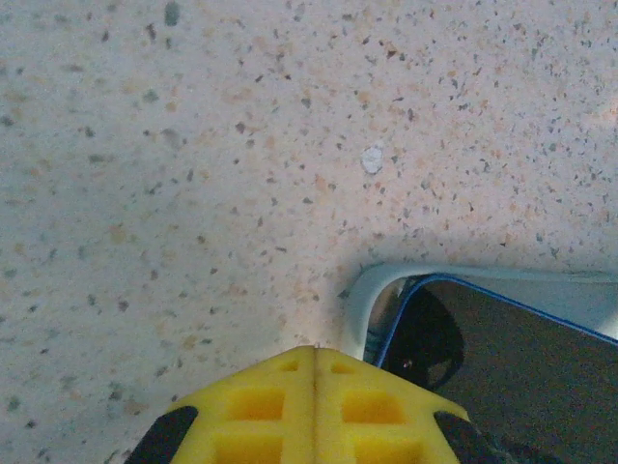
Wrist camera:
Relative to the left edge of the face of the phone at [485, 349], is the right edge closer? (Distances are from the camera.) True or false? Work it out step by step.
Normal (right, down, forward): (0.34, 0.06, -0.94)
Result: False

